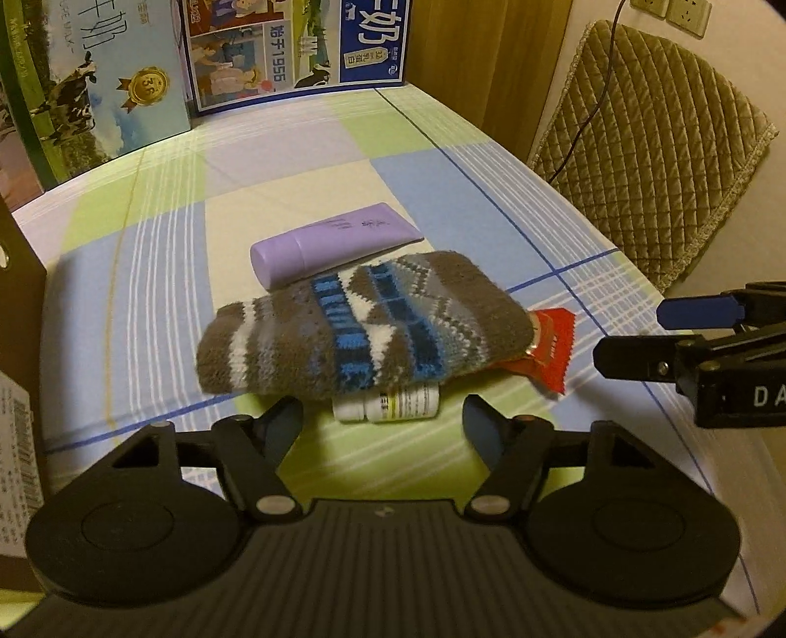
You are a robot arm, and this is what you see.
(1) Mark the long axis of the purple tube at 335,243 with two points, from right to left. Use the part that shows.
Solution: 418,217 and 253,272
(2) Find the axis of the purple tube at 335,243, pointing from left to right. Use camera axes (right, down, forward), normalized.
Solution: [0.71, -0.38, 0.59]
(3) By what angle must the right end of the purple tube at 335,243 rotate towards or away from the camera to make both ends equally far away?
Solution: turn it towards the camera by 34 degrees
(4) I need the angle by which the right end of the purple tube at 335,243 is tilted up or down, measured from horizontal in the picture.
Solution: up by 18 degrees
